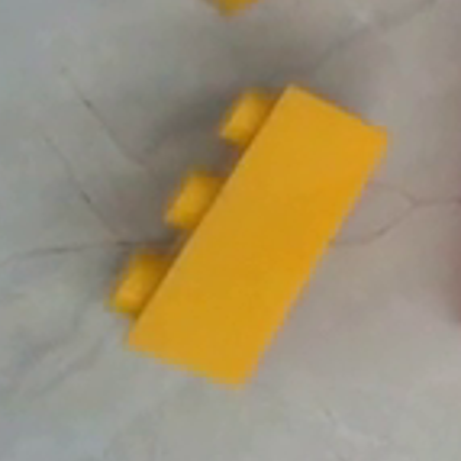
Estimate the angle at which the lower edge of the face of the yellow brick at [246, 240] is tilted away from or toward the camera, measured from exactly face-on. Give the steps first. Normal (right, down, forward): x=0.04, y=0.08, z=-1.00
Result: 5° away
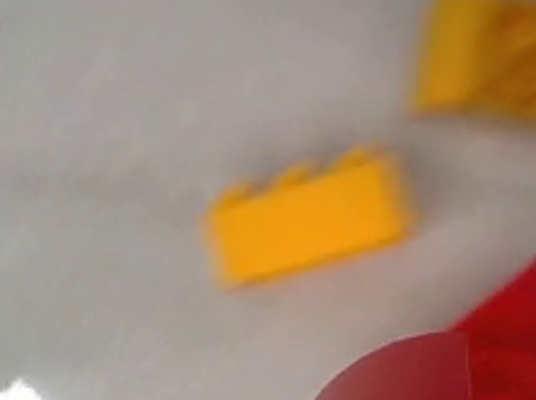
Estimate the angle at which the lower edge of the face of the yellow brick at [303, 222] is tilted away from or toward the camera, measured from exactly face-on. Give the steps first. Normal (right, down, forward): x=-0.20, y=-0.12, z=-0.97
Result: 6° toward
